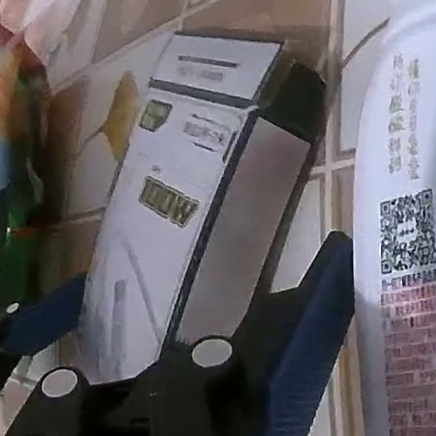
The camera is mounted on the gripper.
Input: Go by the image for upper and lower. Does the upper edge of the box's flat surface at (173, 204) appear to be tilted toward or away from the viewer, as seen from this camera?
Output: Away from the viewer
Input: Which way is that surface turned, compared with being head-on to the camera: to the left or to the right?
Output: To the left
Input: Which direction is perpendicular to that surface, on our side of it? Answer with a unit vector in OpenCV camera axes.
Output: [-0.75, -0.26, -0.61]
